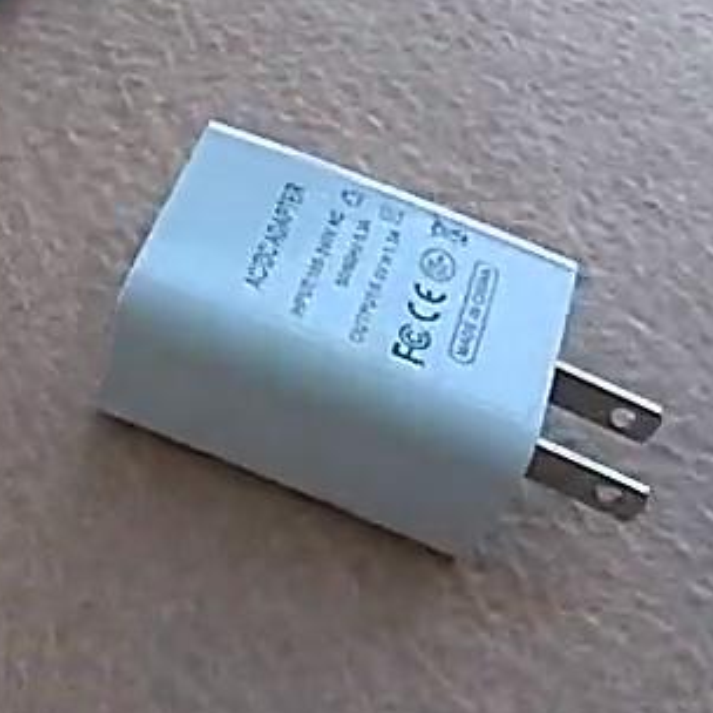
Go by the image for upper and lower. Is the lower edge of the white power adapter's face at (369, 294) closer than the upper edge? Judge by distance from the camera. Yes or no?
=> yes
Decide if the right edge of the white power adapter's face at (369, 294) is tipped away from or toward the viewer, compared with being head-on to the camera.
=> away from the viewer
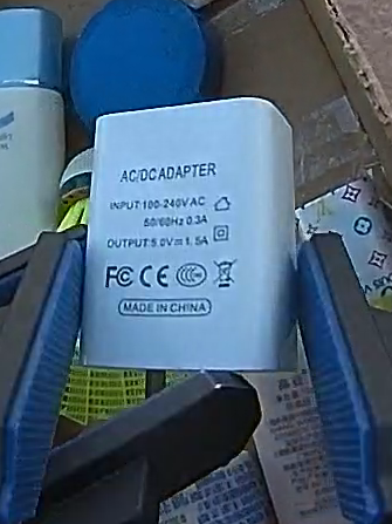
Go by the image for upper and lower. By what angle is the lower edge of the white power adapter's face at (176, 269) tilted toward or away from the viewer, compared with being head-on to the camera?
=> toward the viewer by 2 deg
